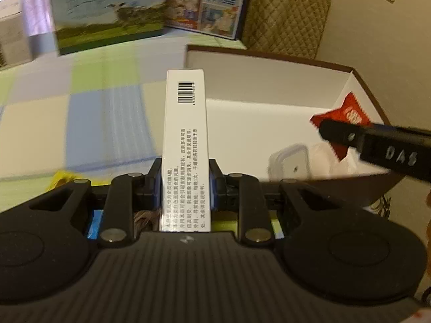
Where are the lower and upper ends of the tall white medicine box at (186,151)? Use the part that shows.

(186,232) and (185,69)

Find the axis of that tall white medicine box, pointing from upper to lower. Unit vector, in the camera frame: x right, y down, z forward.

[0.06, 0.92, -0.38]

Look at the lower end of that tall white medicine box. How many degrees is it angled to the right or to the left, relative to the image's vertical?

0 deg.

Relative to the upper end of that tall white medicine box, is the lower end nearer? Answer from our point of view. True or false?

True.

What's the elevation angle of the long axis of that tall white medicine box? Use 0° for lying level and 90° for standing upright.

9 deg.

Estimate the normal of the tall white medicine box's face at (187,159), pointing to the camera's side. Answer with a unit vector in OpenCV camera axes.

[0.09, -0.39, -0.92]

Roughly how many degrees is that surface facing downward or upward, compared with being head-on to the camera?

23 deg upward.

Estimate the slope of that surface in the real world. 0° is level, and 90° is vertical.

11 deg.

